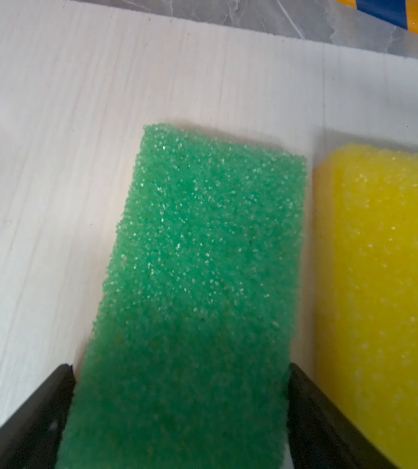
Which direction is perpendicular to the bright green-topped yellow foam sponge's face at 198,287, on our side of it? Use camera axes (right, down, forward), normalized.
[0.16, -0.27, -0.95]
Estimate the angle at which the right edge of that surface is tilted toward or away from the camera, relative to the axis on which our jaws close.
3 deg away from the camera.
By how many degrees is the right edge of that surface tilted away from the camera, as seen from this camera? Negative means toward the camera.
7
